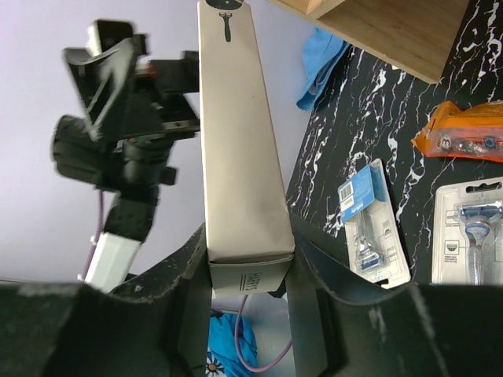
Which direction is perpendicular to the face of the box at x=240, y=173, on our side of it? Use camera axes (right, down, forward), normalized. x=0.09, y=-0.49, z=-0.87
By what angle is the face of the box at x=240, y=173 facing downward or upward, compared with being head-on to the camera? Up by 32 degrees.
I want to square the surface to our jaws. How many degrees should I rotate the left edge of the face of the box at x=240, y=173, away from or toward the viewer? Turn it away from the viewer by 6 degrees.
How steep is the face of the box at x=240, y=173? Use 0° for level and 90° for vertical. 72 degrees.
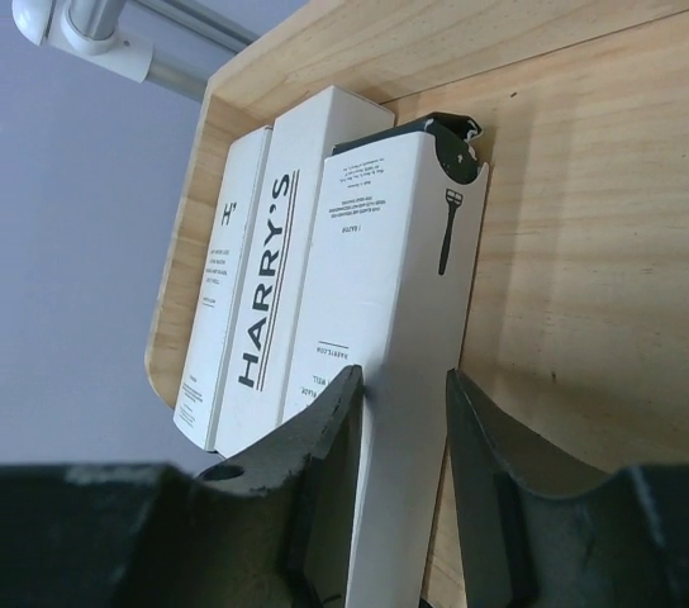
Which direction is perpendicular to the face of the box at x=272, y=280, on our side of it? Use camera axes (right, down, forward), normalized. x=-0.82, y=-0.16, z=-0.55
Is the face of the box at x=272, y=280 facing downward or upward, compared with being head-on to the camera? Up.
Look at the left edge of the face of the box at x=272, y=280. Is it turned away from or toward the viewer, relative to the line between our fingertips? Away.
